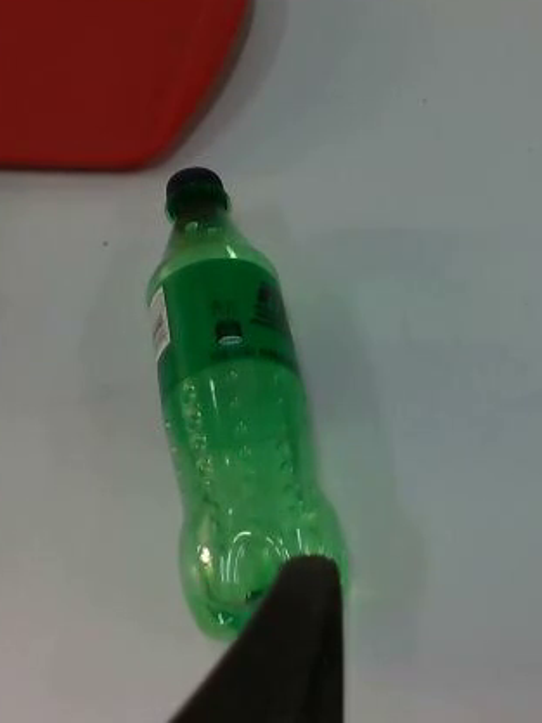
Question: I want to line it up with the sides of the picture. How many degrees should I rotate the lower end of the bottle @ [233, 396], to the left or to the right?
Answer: Turn it 9 deg to the left.

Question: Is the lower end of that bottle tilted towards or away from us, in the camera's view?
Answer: Towards us.

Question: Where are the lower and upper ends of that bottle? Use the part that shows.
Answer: [271, 628] and [194, 168]

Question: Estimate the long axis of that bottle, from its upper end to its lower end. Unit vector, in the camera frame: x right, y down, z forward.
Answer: (0.15, 0.71, -0.69)

